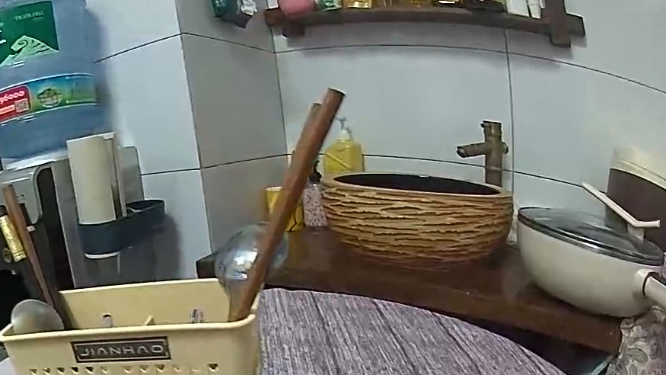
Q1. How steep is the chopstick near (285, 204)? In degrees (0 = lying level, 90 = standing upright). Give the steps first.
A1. Ends: lower (237, 323); upper (332, 88)
Axis, upper to lower (right, down, forward): (-0.40, 0.91, 0.12)
Up: (-0.02, -0.99, -0.12)
Result: 65 degrees.

